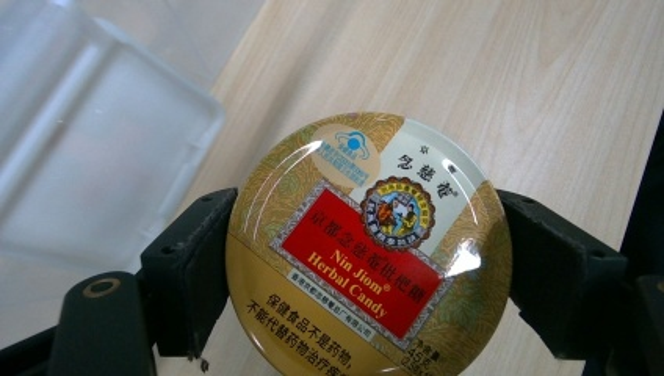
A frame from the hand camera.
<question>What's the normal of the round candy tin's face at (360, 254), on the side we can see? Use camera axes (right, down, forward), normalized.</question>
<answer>(-0.03, -0.07, -1.00)</answer>
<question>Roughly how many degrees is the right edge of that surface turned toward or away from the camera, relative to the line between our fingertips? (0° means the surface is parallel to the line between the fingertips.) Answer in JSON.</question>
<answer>{"direction": "toward", "degrees": 1}</answer>
